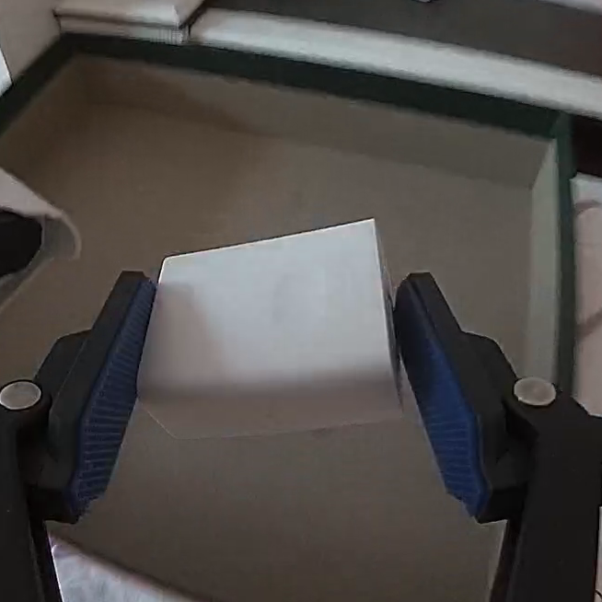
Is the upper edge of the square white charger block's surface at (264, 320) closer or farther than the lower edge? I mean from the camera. Farther.
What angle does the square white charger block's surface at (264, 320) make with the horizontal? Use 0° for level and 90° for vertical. 10°.
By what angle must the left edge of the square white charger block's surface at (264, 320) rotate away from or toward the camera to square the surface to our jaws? Turn it toward the camera by 12°.
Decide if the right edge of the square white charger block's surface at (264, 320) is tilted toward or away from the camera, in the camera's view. Toward.
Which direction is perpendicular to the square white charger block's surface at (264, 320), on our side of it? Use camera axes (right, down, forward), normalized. [-0.16, -0.53, -0.83]
